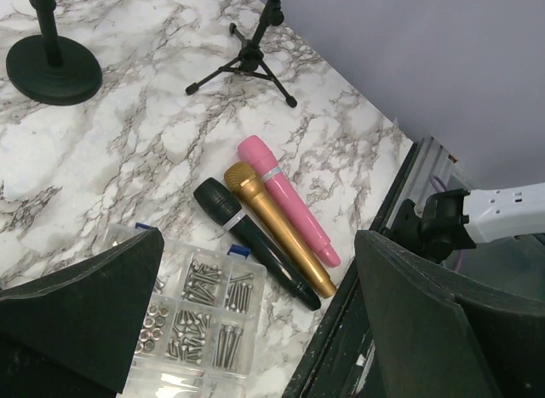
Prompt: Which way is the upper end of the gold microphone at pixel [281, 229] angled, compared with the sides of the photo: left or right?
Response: Left.

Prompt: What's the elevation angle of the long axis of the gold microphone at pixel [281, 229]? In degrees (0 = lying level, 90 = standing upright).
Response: 4 deg.

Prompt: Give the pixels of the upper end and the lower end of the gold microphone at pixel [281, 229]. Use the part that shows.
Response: [230, 167] and [334, 293]

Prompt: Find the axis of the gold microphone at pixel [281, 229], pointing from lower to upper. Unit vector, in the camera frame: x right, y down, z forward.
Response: [-0.63, -0.77, -0.05]

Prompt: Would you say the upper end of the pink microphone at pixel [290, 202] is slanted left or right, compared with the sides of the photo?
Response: Left.

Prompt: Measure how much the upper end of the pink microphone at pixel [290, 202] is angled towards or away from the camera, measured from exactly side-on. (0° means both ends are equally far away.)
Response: Towards the camera by 3 deg.

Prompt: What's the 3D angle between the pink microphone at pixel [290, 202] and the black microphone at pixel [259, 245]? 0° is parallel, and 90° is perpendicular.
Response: 10 deg.

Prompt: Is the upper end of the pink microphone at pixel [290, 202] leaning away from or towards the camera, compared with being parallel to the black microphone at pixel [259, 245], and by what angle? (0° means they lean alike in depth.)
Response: Away from the camera by 6 deg.

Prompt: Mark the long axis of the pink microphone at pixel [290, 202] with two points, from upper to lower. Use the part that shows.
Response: [246, 138] and [335, 266]

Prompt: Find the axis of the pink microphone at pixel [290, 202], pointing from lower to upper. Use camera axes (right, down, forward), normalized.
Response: [-0.57, -0.82, -0.01]

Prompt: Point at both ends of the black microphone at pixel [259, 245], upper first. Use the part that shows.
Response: [201, 184] and [319, 307]

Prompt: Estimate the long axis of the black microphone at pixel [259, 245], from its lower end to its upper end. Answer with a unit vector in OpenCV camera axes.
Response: [-0.67, -0.73, -0.11]

